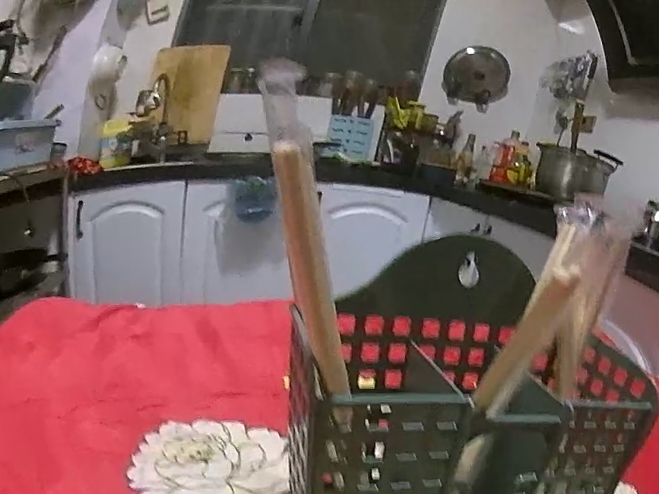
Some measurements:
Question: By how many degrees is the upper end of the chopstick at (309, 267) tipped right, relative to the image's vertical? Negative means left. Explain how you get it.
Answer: Ends: upper (287, 139); lower (337, 397)
Result: -11

